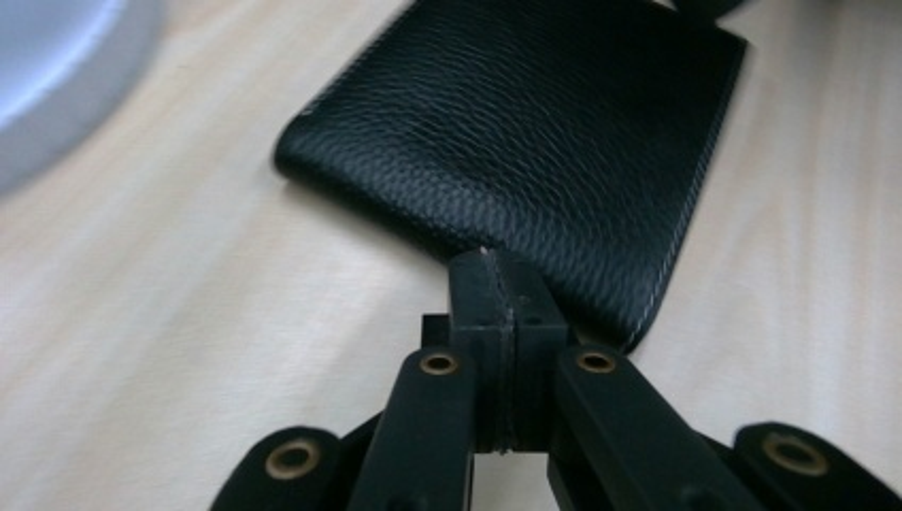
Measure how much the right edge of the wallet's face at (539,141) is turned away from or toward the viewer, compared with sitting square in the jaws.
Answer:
6° away from the viewer.
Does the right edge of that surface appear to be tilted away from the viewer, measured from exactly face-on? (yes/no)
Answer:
Yes.
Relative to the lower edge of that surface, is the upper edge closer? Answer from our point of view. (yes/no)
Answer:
No.
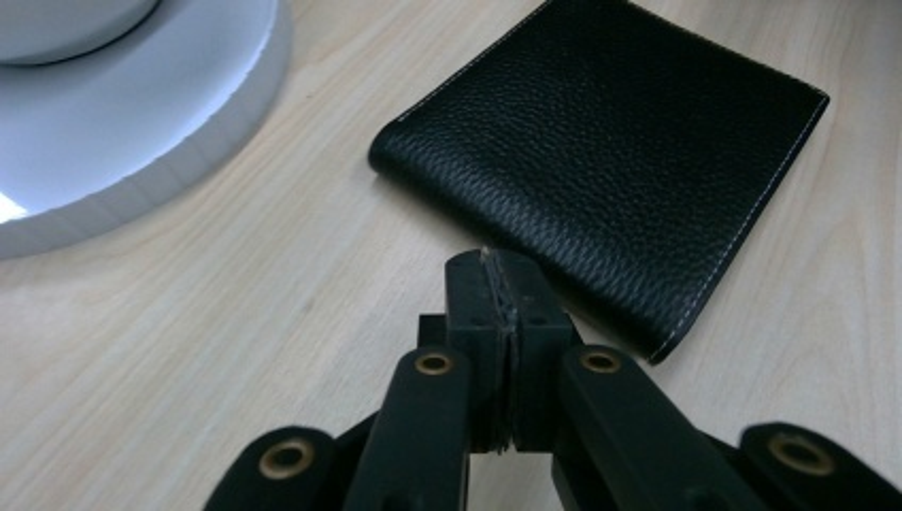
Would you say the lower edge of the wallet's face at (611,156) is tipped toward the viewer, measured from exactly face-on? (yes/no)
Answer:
Yes.
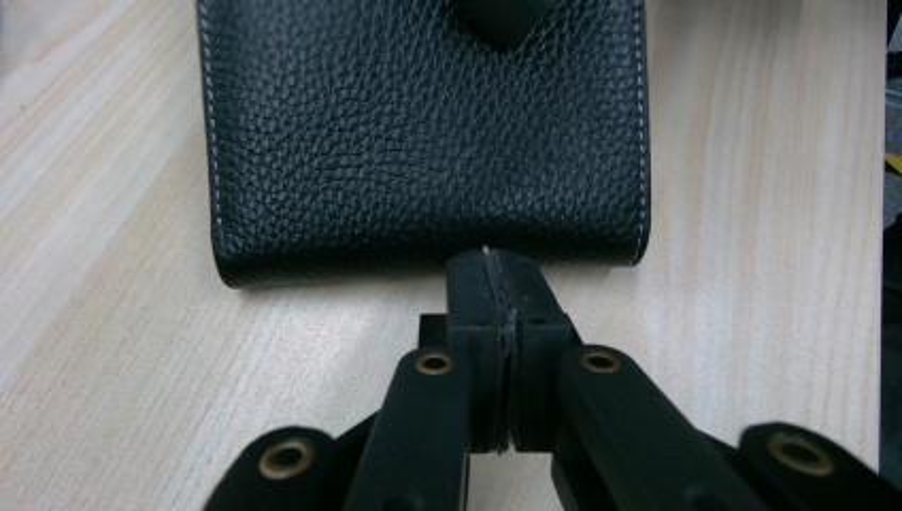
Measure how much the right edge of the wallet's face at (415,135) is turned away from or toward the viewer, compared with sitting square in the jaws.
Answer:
1° away from the viewer.
